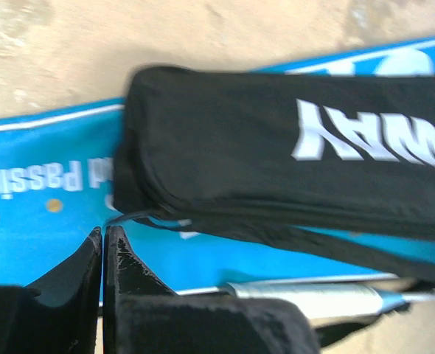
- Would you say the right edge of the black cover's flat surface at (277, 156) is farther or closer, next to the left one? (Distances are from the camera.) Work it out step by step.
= Normal (right, down, forward): x=0.40, y=-0.35, z=-0.84
Result: farther
